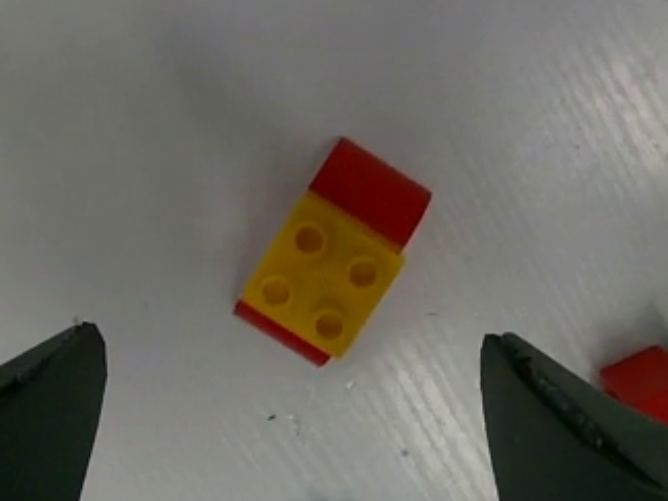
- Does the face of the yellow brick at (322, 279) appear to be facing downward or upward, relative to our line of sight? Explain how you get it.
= Normal (right, down, forward): (-0.07, 0.13, -0.99)
Result: down
